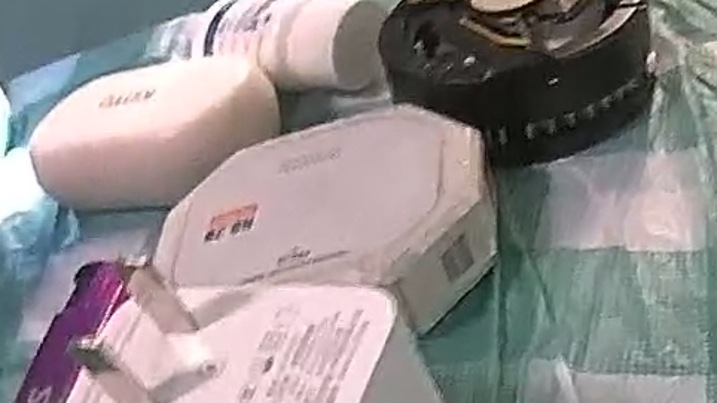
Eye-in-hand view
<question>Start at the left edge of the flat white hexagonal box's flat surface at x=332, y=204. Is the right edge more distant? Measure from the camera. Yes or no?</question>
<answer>No</answer>
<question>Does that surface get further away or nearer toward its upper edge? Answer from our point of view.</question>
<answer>Further away</answer>
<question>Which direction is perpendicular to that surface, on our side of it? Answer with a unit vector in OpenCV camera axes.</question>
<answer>[-0.32, -0.71, -0.62]</answer>
